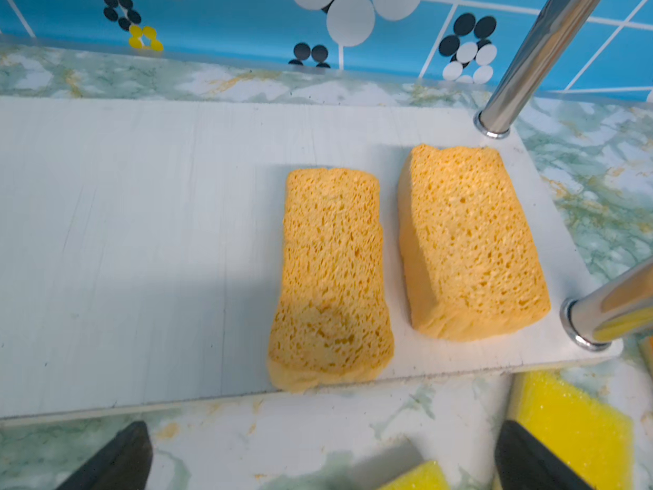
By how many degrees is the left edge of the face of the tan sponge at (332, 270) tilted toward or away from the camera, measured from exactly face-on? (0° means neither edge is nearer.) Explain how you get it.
Normal (right, down, forward): x=0.14, y=-0.49, z=-0.86
Result: 10° toward the camera
